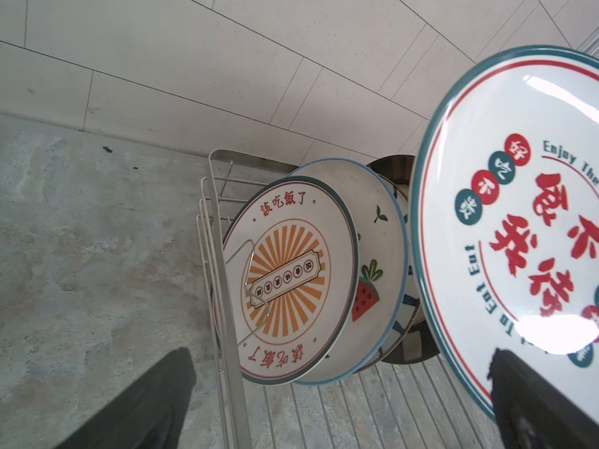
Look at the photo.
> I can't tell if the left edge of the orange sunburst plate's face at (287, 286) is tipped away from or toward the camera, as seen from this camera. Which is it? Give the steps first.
Normal (right, down, forward): x=-0.61, y=-0.28, z=-0.74
Result: Away.
